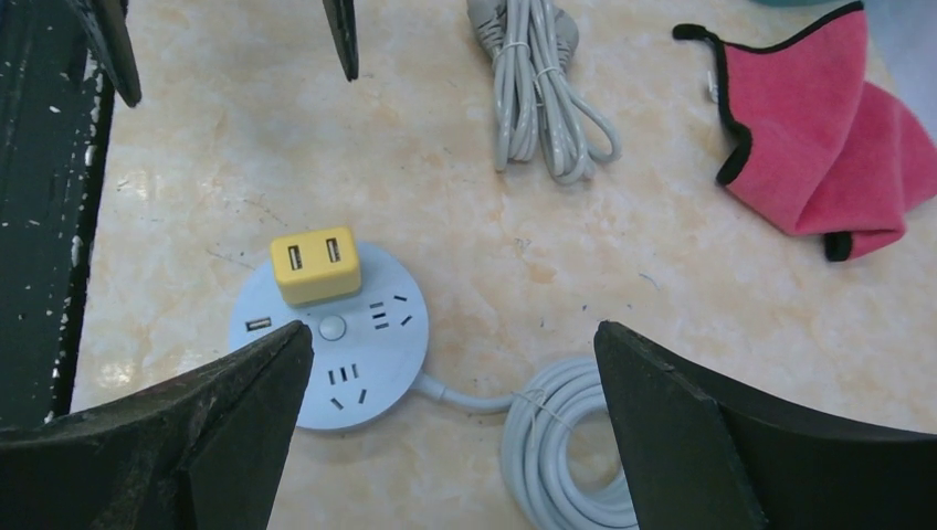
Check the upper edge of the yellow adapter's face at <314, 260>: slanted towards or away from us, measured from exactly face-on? away
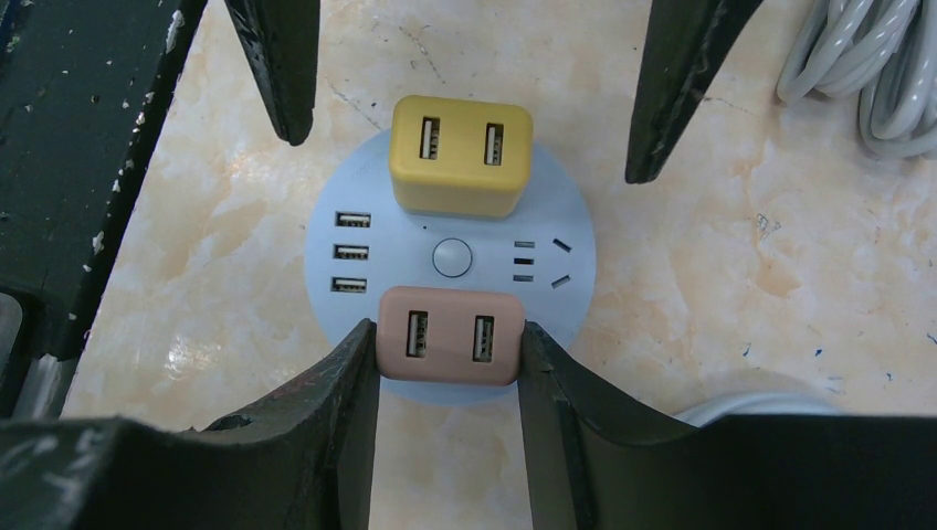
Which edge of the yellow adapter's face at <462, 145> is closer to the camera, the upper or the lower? the lower edge
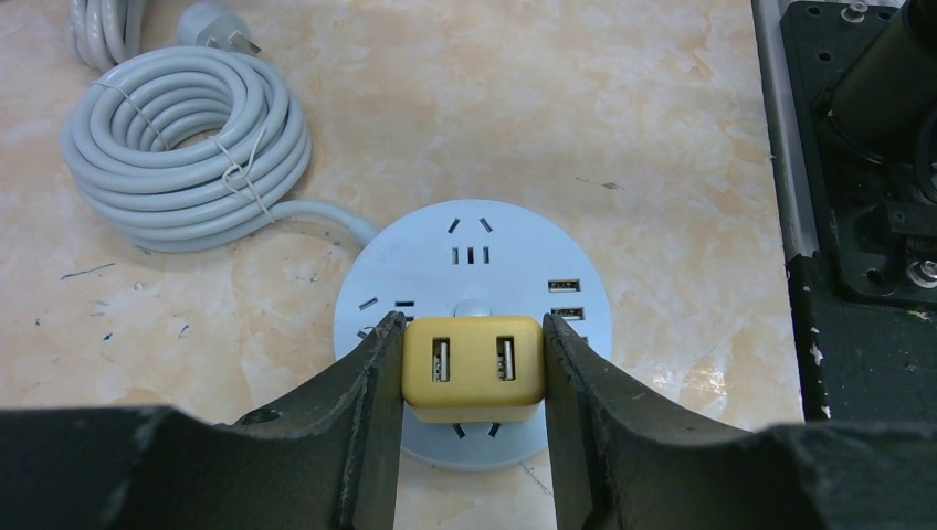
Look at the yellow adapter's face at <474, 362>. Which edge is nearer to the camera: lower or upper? the lower edge
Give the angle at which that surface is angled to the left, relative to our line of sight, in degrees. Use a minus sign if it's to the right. 0
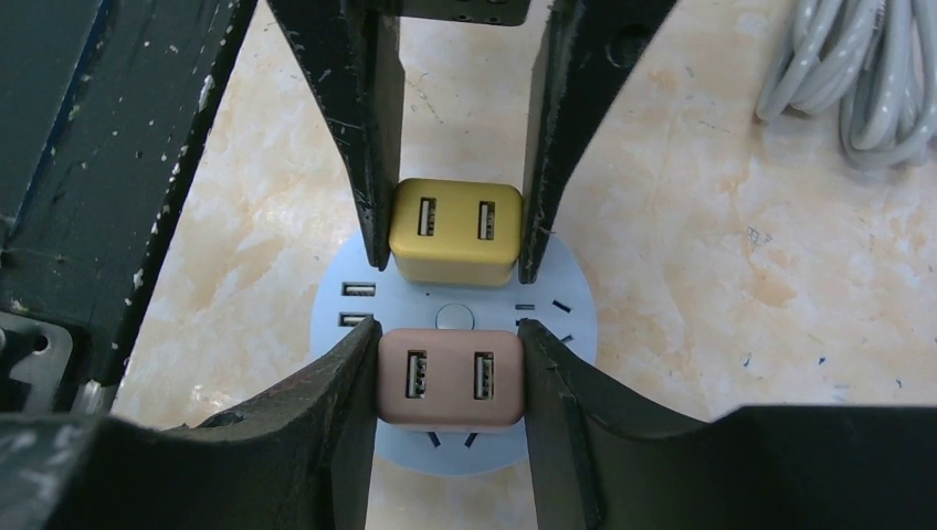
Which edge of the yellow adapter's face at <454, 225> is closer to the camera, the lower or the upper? the lower edge
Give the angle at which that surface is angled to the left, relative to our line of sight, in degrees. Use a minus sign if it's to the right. 0
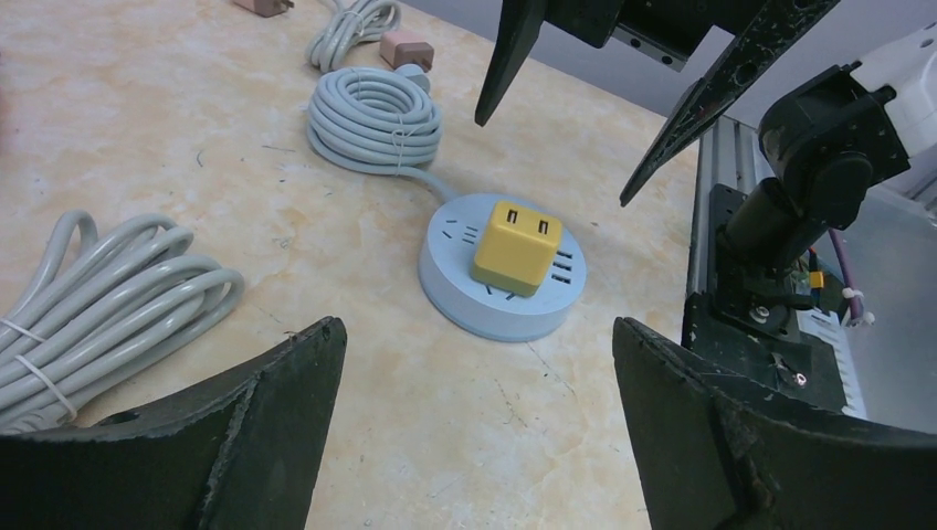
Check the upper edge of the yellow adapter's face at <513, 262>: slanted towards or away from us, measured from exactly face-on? towards
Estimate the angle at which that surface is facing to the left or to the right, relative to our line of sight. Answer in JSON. {"direction": "left", "degrees": 11}
